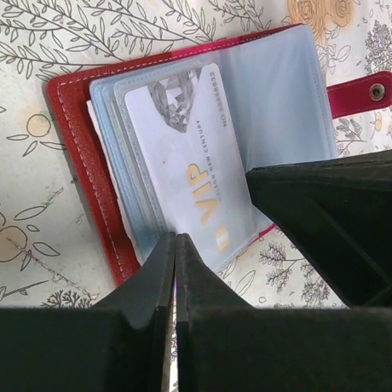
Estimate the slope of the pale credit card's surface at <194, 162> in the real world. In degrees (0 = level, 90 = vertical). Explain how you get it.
Normal (right, down, forward): (0.68, 0.08, -0.73)
Up: (0.65, 0.08, -0.75)
Result: 2 degrees.
